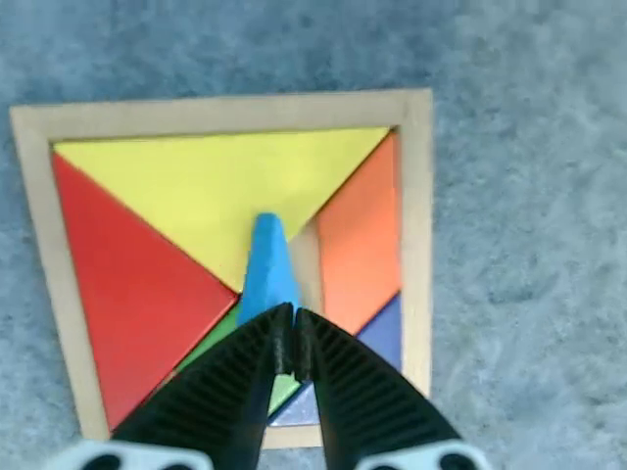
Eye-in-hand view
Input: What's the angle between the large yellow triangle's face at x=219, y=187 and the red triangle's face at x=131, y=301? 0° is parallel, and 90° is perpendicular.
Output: 2°
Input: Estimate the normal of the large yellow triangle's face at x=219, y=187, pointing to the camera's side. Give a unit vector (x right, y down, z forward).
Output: [0.02, 0.23, -0.97]
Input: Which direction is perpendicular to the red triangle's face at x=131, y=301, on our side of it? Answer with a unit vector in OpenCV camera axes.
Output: [0.00, 0.26, -0.97]
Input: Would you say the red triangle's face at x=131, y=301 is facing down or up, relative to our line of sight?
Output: down
